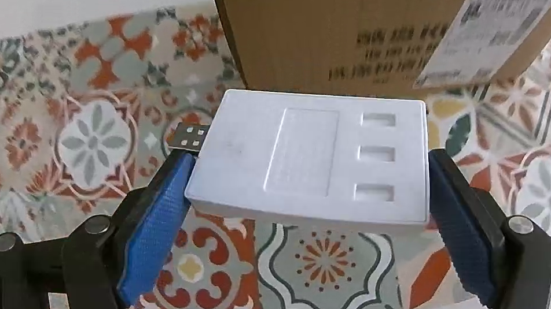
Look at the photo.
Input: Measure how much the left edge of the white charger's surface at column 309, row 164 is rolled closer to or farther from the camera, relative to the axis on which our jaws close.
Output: 4 degrees farther.
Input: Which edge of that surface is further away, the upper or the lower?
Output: Upper.
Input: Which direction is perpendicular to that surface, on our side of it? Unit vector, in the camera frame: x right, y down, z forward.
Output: (-0.13, -0.47, -0.87)
